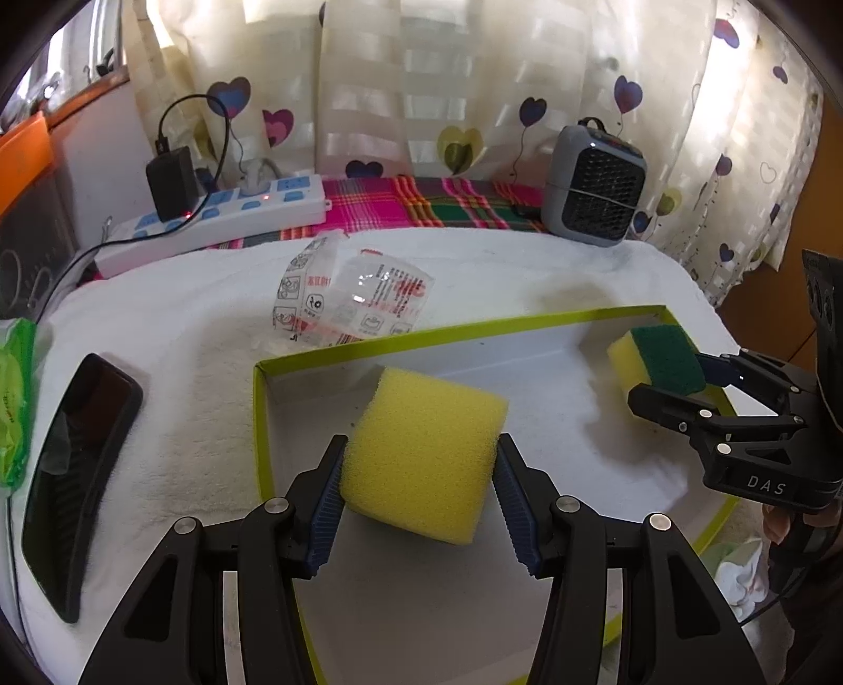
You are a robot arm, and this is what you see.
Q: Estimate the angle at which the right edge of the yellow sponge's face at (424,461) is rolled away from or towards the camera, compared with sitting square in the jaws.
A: 7 degrees away from the camera
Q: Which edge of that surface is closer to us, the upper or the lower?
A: The lower edge
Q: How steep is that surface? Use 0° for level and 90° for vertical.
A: 0 degrees
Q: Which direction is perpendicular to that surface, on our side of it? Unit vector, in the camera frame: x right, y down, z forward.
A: [0.13, -0.64, -0.75]
